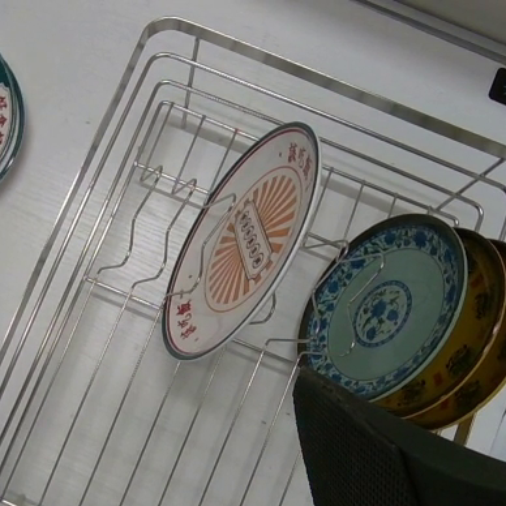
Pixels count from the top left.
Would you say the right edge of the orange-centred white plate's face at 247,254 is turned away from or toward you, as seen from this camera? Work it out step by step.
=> Normal (right, down, forward): (-0.79, -0.44, -0.43)
Result: toward
